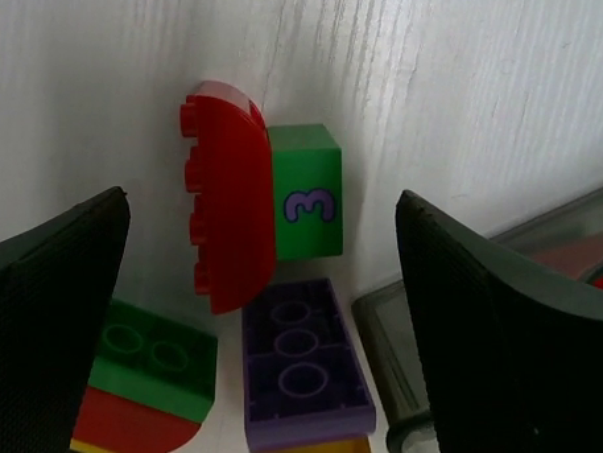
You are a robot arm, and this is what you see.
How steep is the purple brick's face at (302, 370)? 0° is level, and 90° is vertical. 89 degrees
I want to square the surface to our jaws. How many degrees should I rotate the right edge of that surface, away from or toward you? turn it 6 degrees away from me
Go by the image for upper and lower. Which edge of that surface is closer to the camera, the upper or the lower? the lower edge
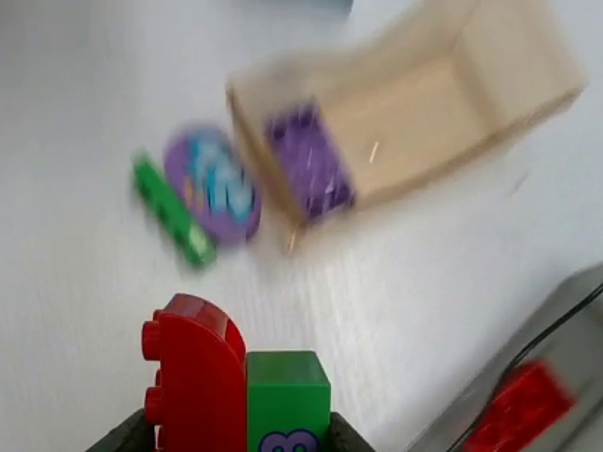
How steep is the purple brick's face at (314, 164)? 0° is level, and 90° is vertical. 1 degree
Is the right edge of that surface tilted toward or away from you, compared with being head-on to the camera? away from me
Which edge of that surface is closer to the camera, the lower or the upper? the lower edge
